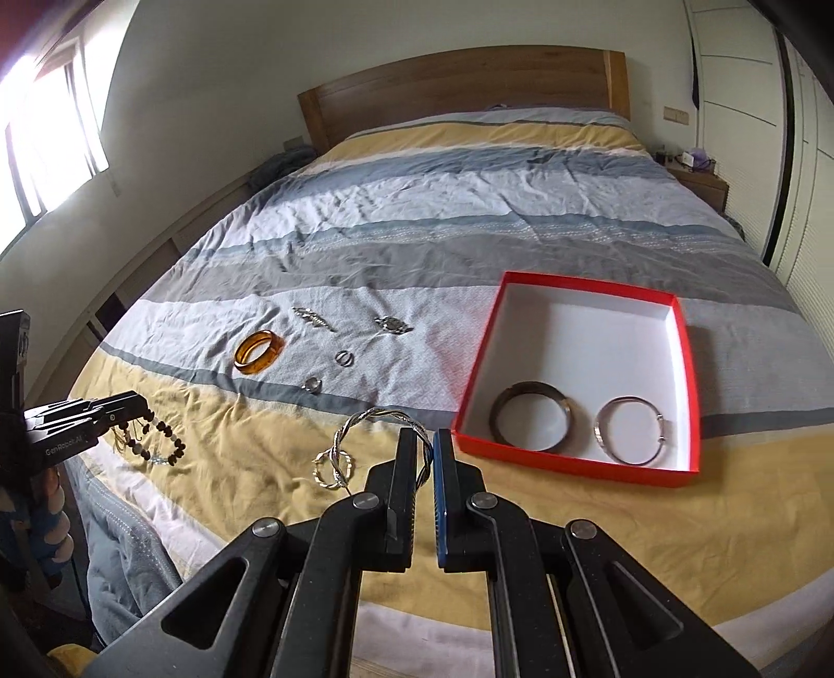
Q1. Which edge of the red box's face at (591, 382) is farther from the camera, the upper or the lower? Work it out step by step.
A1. Normal (right, down, forward): x=-0.22, y=-0.67, z=-0.71
Result: upper

